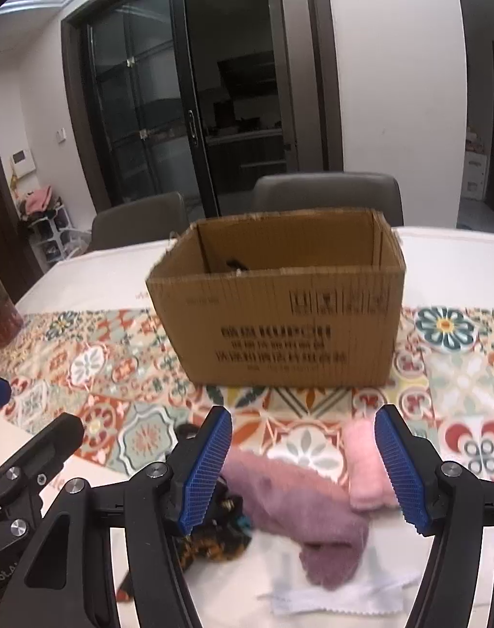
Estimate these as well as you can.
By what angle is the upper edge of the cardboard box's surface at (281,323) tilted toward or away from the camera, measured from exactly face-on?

42 deg toward

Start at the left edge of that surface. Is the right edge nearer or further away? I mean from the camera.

nearer

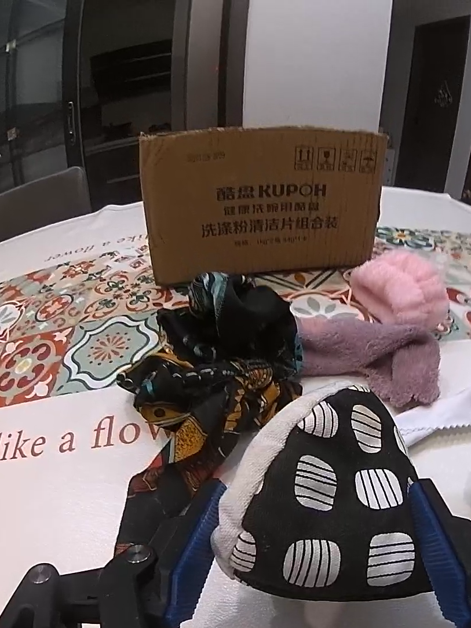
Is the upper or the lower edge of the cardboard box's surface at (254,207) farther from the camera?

lower

